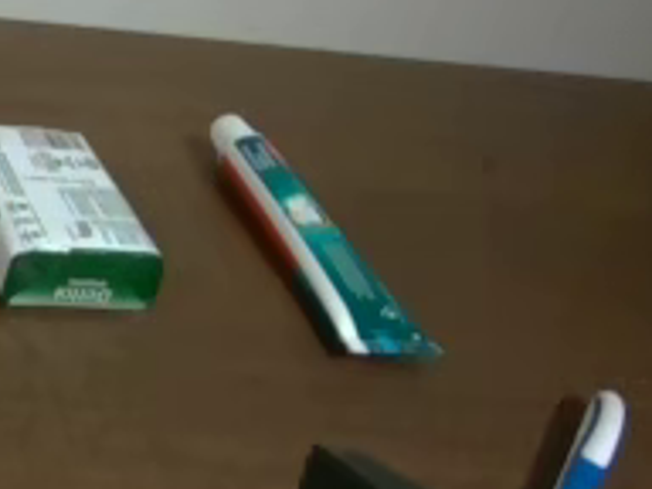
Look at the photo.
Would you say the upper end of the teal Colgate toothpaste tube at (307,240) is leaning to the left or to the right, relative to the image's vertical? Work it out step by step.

Ends: upper (220,118); lower (402,374)
Result: To the left.

